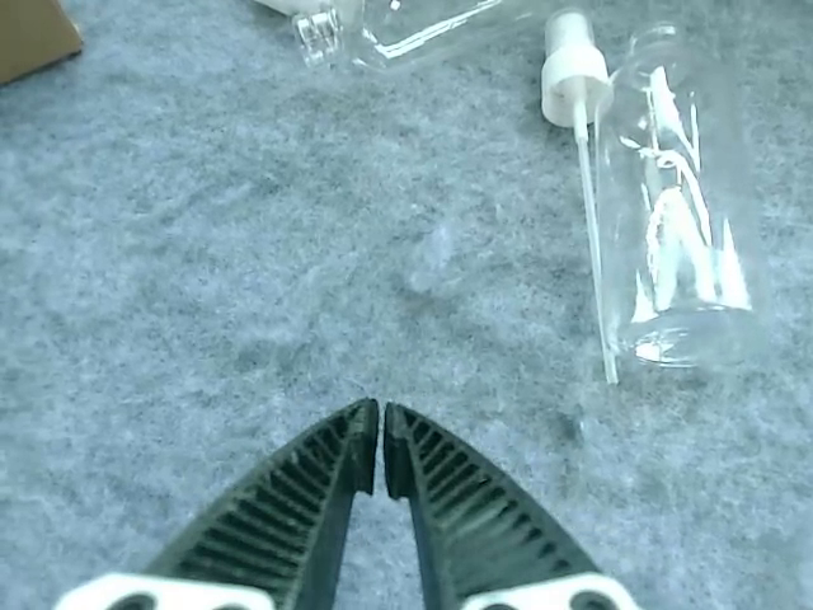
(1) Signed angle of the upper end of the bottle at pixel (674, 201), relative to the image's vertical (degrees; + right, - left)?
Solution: -6
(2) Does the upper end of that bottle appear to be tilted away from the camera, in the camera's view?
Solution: yep
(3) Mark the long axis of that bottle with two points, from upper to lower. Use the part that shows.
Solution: (655, 25) and (692, 366)
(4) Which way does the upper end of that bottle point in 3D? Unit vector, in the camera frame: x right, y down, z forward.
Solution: x=0.10, y=-0.91, z=0.41
